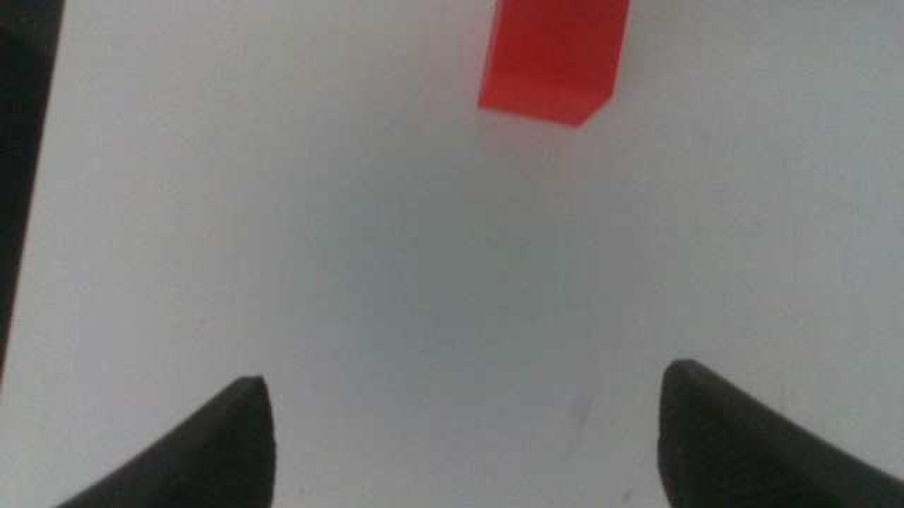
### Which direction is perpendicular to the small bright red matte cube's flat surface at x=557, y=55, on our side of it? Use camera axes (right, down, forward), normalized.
x=0.03, y=0.06, z=-1.00

